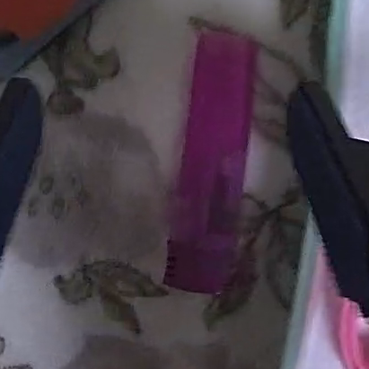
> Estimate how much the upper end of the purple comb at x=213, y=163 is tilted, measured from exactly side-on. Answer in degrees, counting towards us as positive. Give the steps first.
Ends: upper x=226, y=31; lower x=198, y=293
Axis, lower to upper (right, down, forward): (0.11, -0.99, 0.04)
Result: -5
